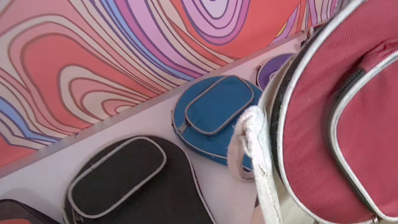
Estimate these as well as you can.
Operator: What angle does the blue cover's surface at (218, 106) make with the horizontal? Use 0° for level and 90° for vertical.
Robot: 3 degrees
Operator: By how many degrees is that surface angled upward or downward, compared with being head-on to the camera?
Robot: 37 degrees up
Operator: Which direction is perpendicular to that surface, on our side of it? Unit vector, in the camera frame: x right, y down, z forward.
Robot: [-0.15, -0.58, -0.80]
